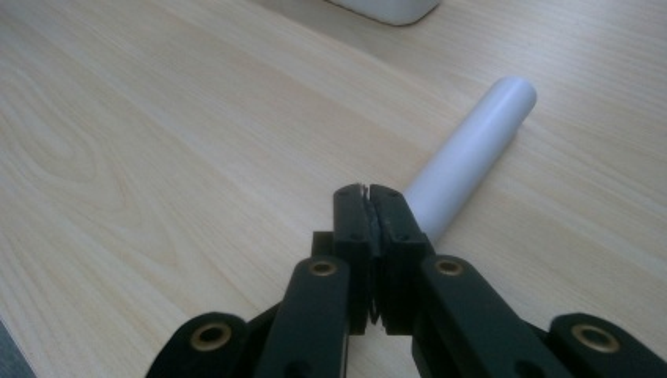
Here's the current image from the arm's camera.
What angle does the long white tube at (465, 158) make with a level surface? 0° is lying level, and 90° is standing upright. 2°
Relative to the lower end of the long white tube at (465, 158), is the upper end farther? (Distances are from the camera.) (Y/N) Y
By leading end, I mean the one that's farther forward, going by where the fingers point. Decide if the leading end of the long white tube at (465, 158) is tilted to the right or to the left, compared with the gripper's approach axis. To the right
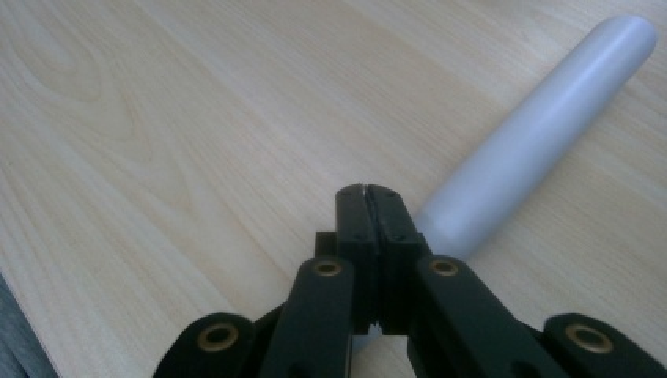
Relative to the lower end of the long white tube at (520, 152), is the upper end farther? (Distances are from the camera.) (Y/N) Y
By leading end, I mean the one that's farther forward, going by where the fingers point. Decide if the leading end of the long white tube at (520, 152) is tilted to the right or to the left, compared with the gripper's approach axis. To the right
